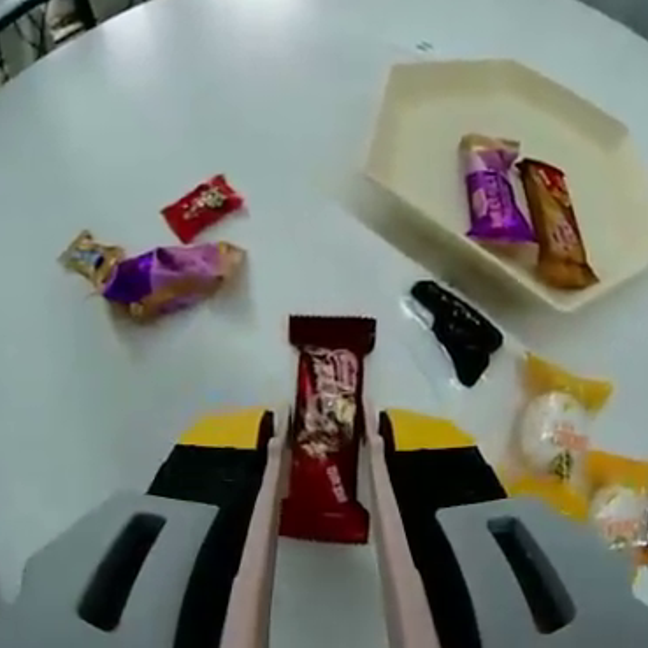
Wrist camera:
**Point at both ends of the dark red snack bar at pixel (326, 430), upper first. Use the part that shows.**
(333, 315) and (318, 542)

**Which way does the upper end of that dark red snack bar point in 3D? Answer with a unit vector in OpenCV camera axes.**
[0.07, -0.92, 0.38]

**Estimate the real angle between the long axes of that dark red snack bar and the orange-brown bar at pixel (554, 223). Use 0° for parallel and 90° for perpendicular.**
5 degrees

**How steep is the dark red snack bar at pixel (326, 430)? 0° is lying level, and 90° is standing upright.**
0 degrees

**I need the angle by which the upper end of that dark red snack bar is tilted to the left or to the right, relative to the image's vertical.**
4 degrees to the right

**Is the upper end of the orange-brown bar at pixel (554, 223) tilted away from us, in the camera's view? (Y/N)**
Y

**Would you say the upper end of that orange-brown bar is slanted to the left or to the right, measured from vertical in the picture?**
to the left

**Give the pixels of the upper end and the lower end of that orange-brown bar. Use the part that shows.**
(535, 155) and (568, 293)

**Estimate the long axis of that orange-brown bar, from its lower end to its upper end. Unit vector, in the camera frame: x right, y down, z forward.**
[0.13, -0.94, 0.33]

